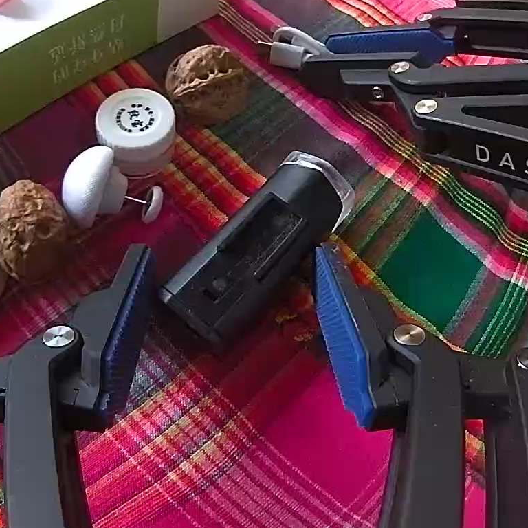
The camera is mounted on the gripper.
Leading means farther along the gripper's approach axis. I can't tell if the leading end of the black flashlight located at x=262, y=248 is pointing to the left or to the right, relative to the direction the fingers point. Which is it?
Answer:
to the right
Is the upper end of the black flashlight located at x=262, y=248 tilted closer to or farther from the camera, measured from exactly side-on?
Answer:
farther from the camera
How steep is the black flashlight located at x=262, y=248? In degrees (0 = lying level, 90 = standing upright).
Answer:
5°
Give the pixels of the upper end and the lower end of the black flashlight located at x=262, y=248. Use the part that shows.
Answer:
x=334, y=167 and x=187, y=327
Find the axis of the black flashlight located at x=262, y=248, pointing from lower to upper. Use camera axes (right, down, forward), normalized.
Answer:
x=0.64, y=-0.71, z=0.29
